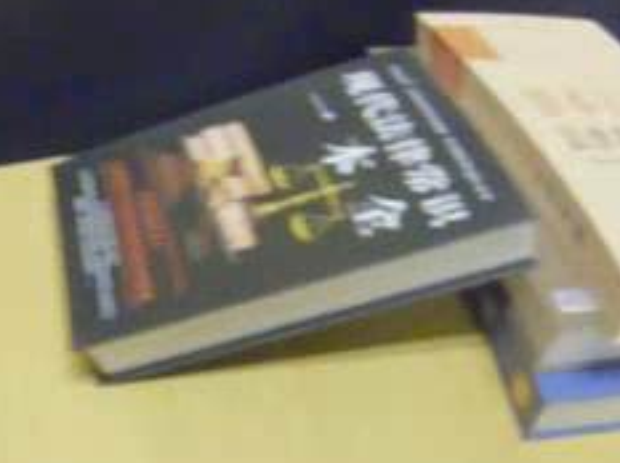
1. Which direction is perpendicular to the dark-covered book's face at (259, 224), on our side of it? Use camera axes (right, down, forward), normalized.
(-0.21, -0.64, -0.74)
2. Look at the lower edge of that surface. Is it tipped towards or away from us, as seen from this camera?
Towards.
